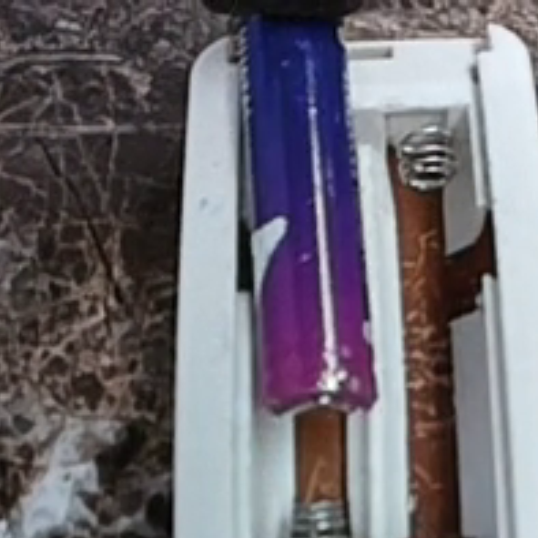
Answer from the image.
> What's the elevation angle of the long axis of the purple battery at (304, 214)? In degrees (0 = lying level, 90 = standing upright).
11°
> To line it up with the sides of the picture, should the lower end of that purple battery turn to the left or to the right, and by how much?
Turn it left by 5°
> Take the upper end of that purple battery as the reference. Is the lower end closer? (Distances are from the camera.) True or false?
True
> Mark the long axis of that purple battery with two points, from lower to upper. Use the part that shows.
(323, 412) and (286, 16)
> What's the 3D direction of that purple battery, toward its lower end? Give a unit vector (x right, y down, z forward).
[0.08, 0.94, -0.33]
